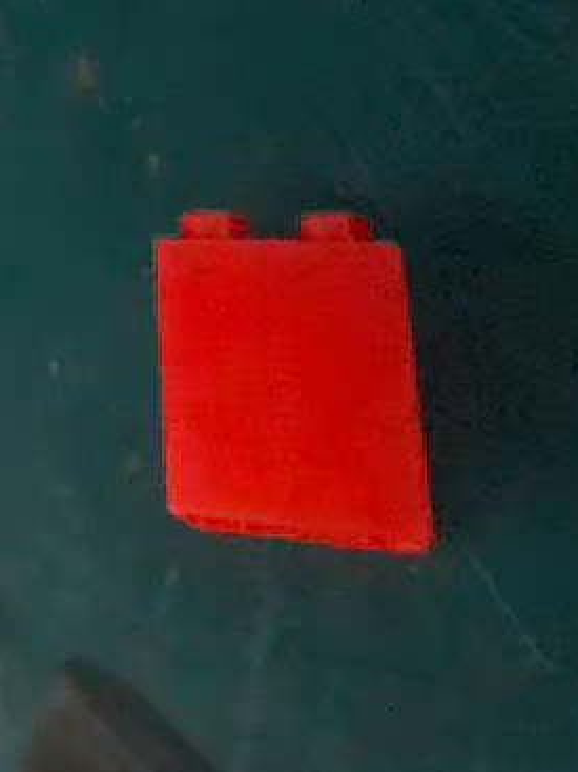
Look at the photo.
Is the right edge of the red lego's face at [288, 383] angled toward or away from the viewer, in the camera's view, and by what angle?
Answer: Toward by 3 degrees.
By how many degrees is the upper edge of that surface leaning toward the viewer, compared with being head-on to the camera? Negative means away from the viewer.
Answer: -6
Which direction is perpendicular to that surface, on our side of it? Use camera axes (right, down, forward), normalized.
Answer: (-0.06, -0.10, -0.99)
